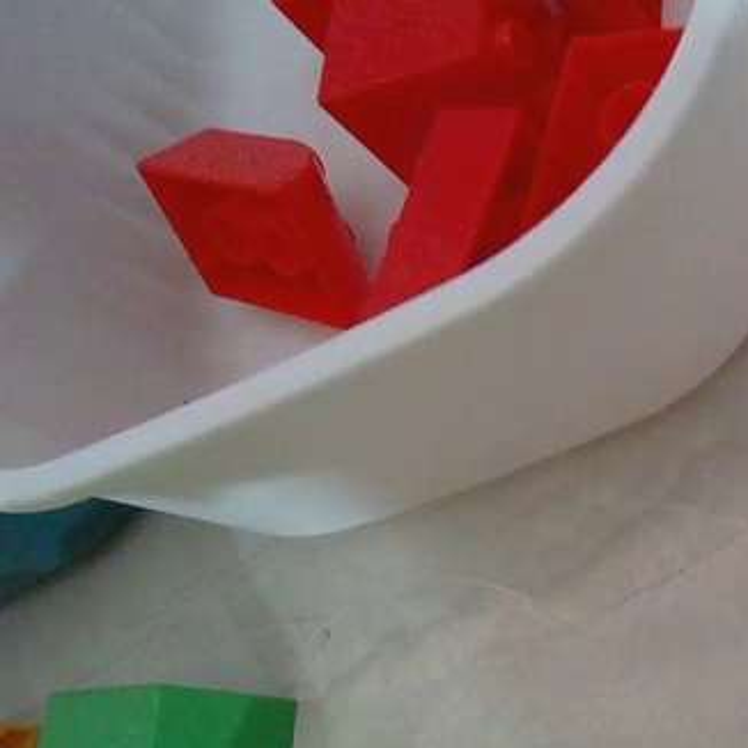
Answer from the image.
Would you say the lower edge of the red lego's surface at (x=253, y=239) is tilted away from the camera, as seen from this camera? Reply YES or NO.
YES
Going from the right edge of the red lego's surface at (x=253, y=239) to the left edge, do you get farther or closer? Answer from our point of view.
farther
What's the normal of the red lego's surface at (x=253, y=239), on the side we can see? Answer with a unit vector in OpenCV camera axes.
[-0.58, 0.64, -0.51]
